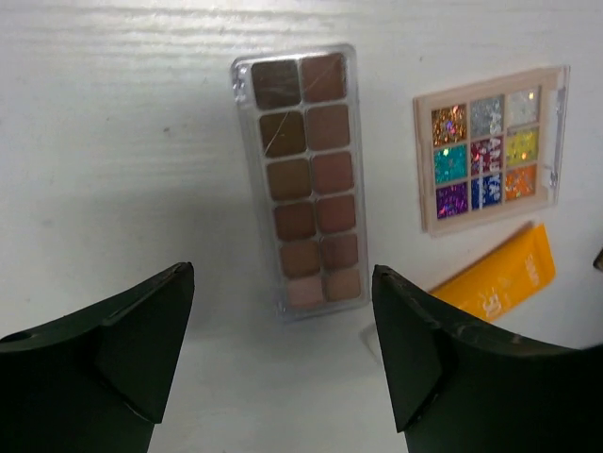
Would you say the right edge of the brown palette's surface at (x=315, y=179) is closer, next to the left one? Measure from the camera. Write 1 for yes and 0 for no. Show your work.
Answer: Normal (right, down, forward): [0.13, 0.38, -0.92]
Result: 0
